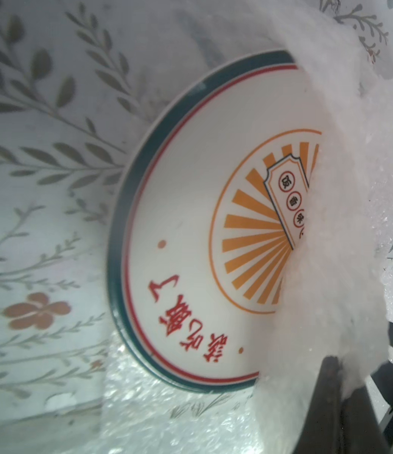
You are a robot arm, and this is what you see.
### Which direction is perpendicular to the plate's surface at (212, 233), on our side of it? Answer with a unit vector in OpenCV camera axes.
(0.29, 0.31, -0.90)

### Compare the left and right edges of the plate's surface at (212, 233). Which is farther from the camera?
right

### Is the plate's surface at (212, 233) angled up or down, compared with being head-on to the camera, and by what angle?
down by 21°

